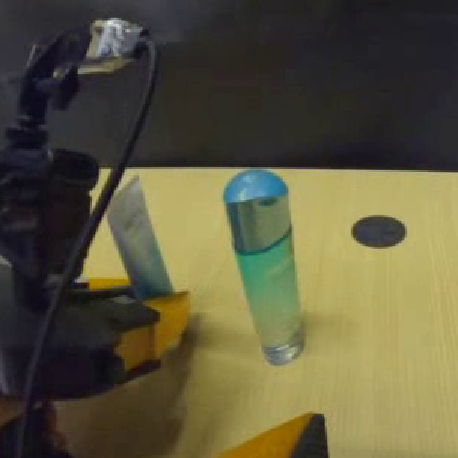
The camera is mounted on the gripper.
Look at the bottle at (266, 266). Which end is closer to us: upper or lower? The upper end.
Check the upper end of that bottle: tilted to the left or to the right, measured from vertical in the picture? To the left.
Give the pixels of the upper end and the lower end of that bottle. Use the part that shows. (252, 169) and (286, 363)
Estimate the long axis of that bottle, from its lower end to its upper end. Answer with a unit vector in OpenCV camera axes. [-0.14, -0.84, -0.53]
